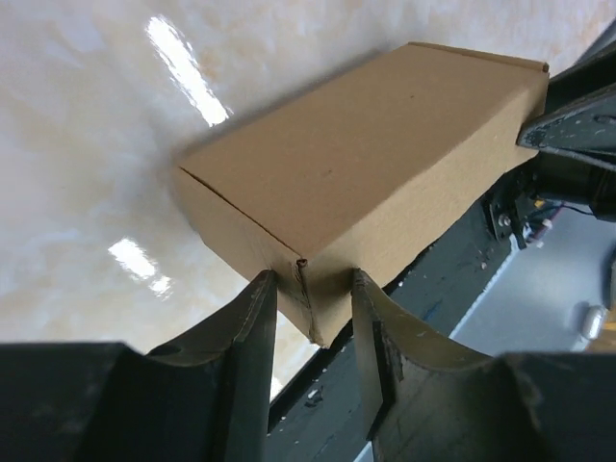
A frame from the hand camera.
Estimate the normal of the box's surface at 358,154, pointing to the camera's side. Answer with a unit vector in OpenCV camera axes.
(-0.12, -0.70, -0.71)
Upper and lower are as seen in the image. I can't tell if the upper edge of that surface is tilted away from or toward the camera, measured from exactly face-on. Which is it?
away from the camera
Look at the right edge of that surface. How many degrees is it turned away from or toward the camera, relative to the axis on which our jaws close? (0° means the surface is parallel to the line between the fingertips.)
toward the camera by 5 degrees
